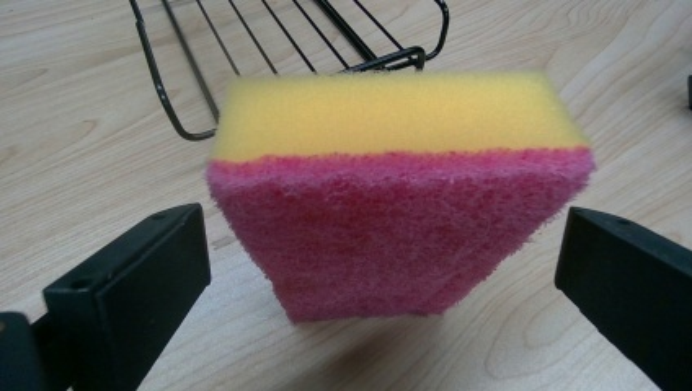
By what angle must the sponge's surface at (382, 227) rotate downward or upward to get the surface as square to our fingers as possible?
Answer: turn it 42° up
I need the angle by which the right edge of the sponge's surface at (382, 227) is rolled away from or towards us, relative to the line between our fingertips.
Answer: 3° away
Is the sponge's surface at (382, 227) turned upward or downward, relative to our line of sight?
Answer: down
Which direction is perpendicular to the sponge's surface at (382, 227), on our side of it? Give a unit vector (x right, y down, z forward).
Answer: x=0.06, y=0.86, z=-0.51
